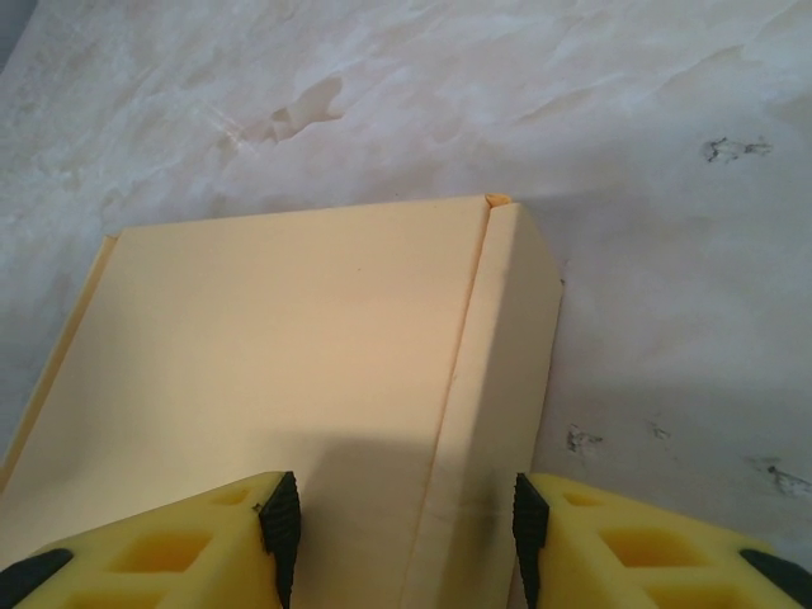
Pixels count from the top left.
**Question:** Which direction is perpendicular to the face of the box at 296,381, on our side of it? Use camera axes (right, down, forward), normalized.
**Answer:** (-0.47, -0.36, -0.81)

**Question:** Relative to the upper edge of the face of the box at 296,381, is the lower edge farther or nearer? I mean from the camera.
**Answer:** nearer

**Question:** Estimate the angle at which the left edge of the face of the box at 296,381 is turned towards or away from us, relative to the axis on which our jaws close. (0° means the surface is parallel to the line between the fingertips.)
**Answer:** away from us by 28 degrees

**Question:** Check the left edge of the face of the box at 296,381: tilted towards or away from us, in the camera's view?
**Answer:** away from us

